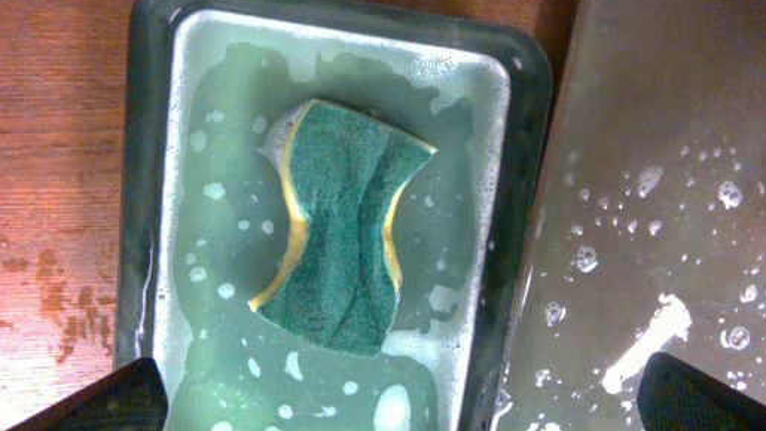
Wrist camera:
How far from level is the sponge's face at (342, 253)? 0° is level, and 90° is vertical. 7°
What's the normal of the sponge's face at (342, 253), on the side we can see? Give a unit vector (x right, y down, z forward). [0.16, 0.04, -0.99]
